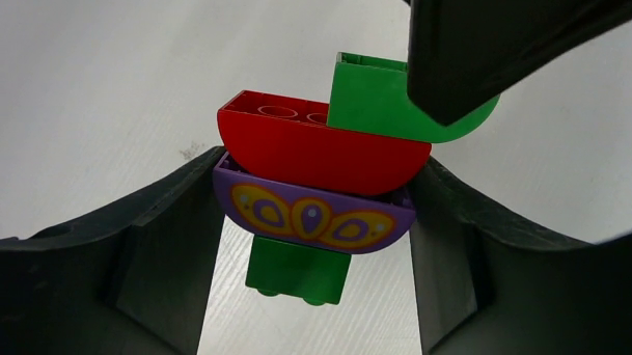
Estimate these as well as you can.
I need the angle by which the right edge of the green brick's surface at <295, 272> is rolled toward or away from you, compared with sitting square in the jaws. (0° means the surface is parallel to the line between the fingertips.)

Toward me by 5 degrees

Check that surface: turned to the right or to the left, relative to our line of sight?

To the left

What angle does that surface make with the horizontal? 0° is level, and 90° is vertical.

23 degrees

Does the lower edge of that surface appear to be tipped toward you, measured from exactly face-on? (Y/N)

N

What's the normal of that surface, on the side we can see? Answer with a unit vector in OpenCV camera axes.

(-0.11, 0.37, -0.92)

